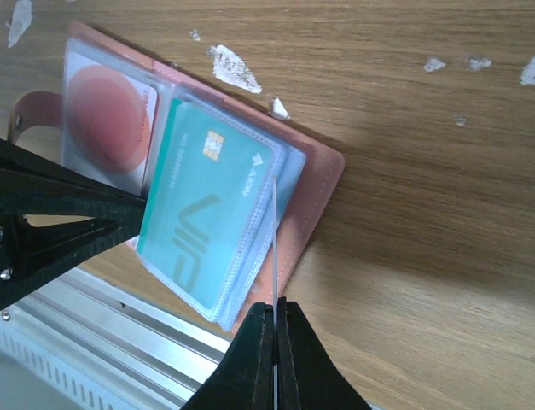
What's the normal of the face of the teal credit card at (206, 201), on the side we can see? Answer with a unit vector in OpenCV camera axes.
x=-0.49, y=0.19, z=-0.85

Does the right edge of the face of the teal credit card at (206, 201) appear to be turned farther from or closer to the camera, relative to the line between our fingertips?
closer

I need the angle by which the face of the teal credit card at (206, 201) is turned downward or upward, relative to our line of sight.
down by 14°

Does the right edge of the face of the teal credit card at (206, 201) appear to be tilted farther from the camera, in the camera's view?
no

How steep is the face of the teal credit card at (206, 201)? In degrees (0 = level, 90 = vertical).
2°

